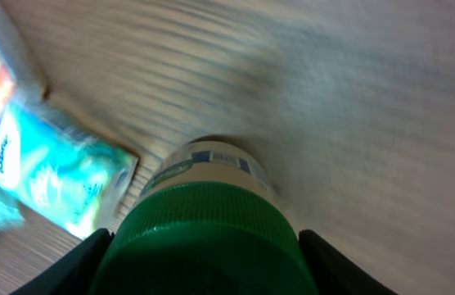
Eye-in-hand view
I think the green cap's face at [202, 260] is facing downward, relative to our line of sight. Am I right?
Yes
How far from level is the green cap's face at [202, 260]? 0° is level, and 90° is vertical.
8°
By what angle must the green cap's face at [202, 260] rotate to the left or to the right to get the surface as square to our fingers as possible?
Turn it 1° right
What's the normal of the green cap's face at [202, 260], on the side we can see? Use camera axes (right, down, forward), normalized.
[0.03, 0.16, -0.99]
